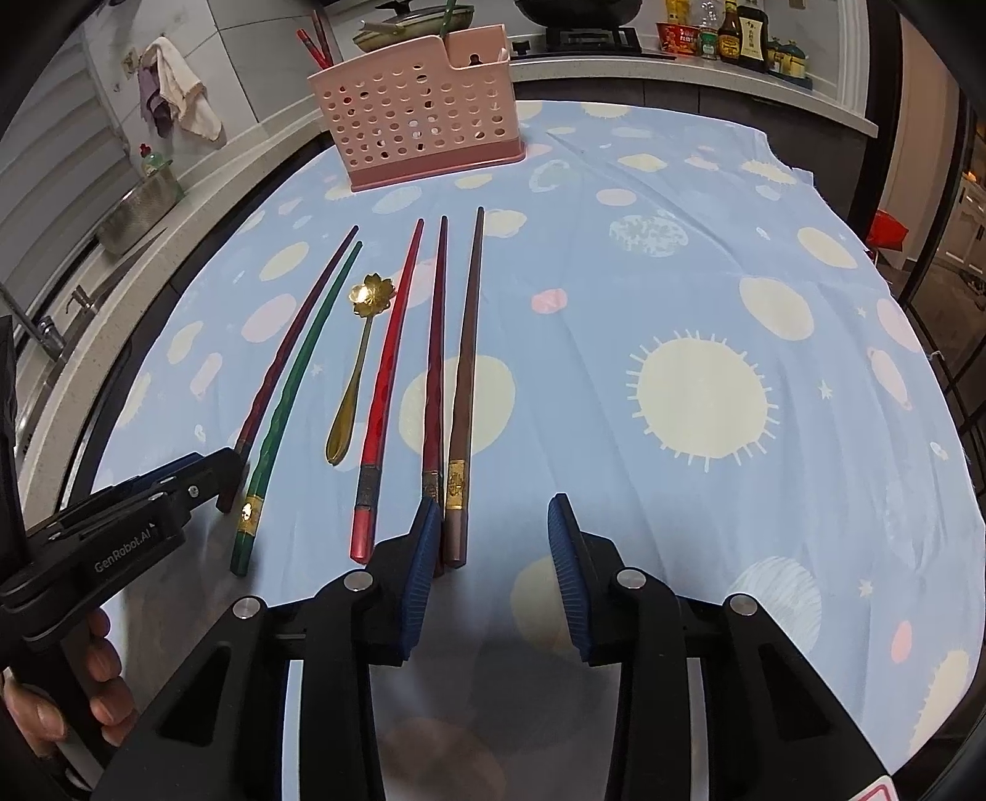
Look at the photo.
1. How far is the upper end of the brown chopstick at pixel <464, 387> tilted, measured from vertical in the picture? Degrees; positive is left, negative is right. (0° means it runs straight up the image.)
-4
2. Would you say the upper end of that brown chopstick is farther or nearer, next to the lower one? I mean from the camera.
farther
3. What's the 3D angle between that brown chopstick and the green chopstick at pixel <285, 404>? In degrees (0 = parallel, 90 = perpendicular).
2°
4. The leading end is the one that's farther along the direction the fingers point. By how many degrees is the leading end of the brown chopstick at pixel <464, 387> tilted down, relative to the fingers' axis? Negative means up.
-43
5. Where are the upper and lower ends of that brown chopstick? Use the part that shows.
<480, 207> and <454, 567>
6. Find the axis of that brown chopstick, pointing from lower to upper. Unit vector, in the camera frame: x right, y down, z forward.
x=0.02, y=-0.83, z=0.56
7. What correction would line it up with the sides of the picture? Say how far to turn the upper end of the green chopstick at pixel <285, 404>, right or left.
turn it left by 20°
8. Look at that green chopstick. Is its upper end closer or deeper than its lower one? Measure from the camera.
deeper
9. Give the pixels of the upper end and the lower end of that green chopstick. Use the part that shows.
<360, 241> and <237, 576>
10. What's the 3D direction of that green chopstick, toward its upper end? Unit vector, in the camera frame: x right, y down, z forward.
x=0.05, y=-0.83, z=0.56
